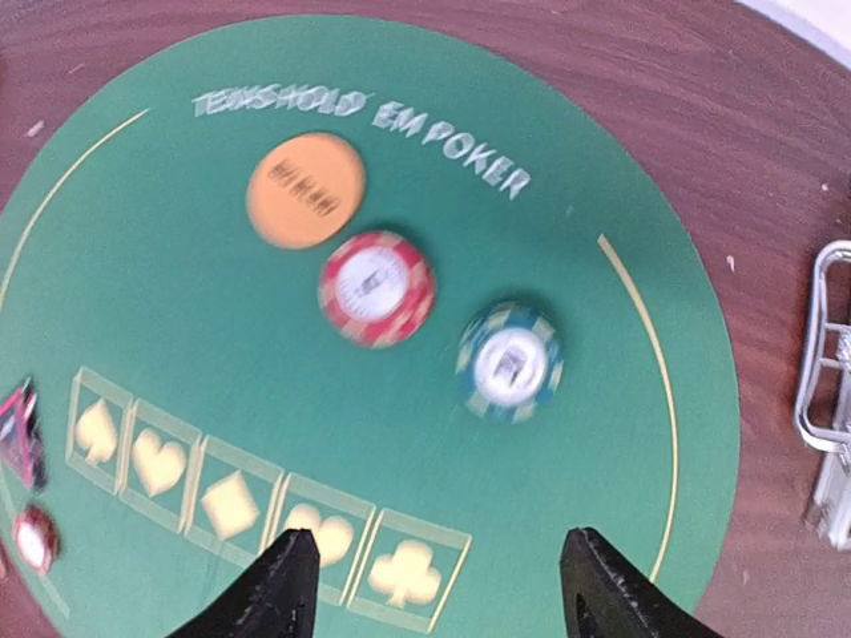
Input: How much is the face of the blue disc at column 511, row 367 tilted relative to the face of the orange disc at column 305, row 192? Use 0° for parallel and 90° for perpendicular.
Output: 1 deg
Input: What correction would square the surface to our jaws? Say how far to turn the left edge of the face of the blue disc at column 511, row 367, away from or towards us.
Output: Turn it towards us by 3 deg
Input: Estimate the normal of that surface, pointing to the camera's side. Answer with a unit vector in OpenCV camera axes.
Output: x=-0.07, y=0.02, z=-1.00
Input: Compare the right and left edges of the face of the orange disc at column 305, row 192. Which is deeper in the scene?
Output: Left
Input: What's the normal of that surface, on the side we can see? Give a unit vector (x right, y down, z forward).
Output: x=-0.08, y=0.03, z=-1.00
